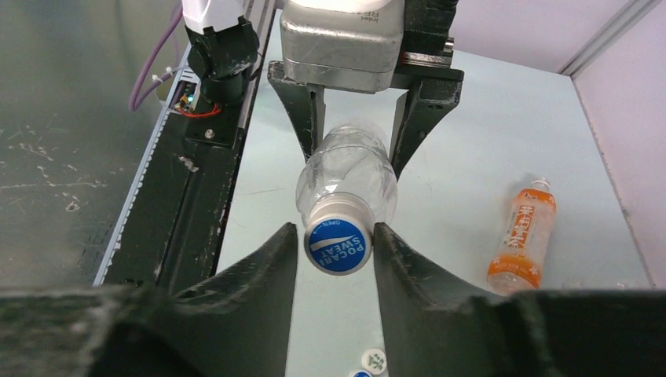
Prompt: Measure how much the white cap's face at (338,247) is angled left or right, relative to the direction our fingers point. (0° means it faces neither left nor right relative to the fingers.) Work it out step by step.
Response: Normal (right, down, forward): (-0.08, 0.27, -0.96)
Fingers: (0.00, -0.77, 0.64)
Result: Left by 5 degrees.

